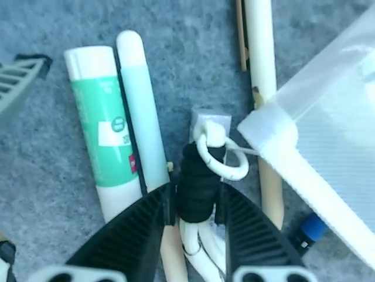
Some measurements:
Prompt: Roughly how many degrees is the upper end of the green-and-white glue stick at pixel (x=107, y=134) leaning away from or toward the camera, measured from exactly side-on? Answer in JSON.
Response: {"direction": "toward", "degrees": 11}

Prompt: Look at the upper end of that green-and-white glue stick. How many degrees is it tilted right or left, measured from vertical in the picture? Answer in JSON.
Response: {"direction": "left", "degrees": 13}

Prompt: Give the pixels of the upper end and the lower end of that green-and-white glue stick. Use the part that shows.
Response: (x=86, y=46) and (x=126, y=216)

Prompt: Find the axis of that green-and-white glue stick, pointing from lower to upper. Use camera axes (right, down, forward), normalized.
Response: (-0.15, -0.95, -0.26)

